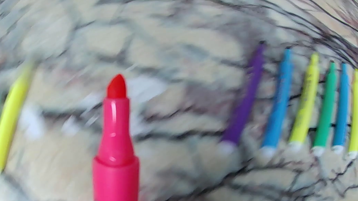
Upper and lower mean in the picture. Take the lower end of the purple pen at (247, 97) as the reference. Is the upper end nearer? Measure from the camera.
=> no
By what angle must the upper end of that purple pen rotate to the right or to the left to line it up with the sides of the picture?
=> turn it 18° to the left
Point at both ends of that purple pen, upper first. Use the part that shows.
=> (262, 40) and (226, 153)
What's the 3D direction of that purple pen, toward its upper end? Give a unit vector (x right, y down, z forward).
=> x=0.42, y=-0.81, z=0.40
